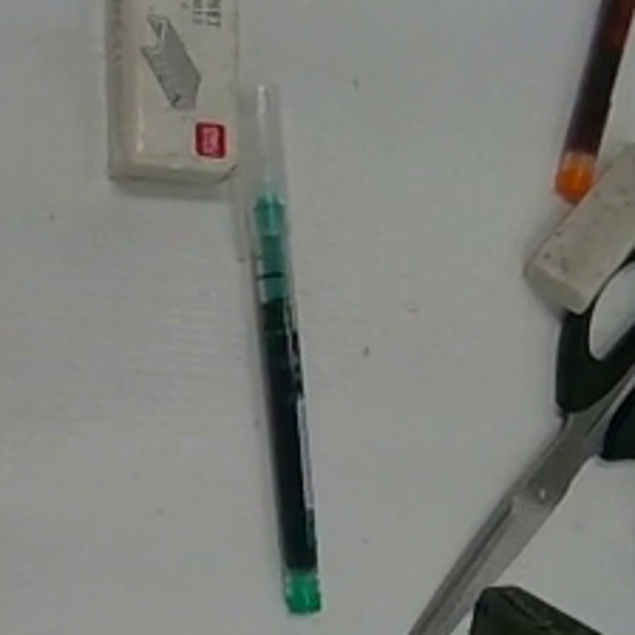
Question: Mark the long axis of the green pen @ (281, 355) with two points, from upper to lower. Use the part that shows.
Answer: (256, 86) and (305, 614)

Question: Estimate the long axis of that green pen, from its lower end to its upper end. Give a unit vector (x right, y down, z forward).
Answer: x=-0.10, y=-0.99, z=0.05

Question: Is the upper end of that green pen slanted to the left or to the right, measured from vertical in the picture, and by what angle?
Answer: to the left by 5°

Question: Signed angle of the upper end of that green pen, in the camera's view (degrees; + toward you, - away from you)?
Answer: -1

